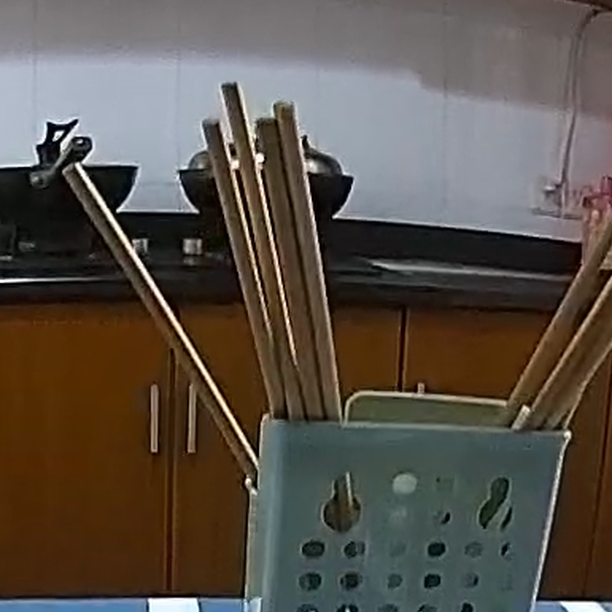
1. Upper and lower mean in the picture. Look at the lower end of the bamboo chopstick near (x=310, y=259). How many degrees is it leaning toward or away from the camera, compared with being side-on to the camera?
away by 28°
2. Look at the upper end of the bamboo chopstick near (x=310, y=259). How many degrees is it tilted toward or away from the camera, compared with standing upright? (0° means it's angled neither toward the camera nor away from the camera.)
toward by 27°
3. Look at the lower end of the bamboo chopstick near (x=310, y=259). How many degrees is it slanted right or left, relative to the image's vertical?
right by 10°
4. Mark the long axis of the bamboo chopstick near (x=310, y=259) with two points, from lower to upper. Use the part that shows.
(x=335, y=420) and (x=280, y=100)
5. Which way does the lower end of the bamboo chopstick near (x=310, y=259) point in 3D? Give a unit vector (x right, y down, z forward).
[0.13, 0.86, 0.50]
